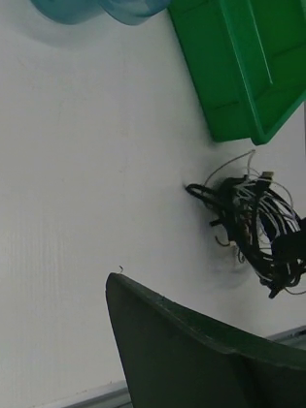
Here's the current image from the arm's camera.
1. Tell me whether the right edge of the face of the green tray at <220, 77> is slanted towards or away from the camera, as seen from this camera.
towards
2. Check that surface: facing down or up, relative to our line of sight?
down
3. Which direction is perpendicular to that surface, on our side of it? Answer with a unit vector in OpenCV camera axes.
x=-0.61, y=0.50, z=-0.61
